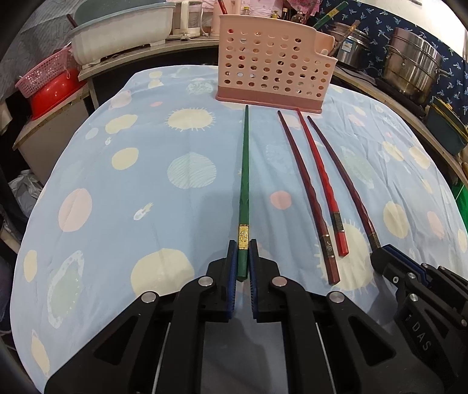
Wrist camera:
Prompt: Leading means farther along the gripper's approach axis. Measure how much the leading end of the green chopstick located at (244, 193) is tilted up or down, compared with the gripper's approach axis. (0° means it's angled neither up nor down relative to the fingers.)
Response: Up by 36°.

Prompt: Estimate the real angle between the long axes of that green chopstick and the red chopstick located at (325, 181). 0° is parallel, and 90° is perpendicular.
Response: 2°.

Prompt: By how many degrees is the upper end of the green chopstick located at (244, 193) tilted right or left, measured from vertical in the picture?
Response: Right by 2°.

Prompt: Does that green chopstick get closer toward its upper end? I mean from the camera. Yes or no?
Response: No.

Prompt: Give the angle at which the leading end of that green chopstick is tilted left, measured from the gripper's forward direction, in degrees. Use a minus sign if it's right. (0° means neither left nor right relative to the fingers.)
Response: -2

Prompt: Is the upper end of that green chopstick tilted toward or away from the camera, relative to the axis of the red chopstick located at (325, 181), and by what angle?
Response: Away from the camera by 2°.

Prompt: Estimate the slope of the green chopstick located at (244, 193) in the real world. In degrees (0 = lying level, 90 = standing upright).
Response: 2°.

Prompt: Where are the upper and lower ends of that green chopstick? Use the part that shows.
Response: (246, 105) and (242, 281)

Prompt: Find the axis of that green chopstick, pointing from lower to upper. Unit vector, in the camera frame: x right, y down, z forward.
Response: [0.06, -0.78, 0.63]

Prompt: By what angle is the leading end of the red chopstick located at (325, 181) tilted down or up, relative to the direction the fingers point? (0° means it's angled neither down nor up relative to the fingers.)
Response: Up by 37°.

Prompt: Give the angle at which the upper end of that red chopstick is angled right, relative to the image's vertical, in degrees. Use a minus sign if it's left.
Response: -18

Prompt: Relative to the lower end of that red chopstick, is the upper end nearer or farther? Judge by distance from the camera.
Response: Farther.

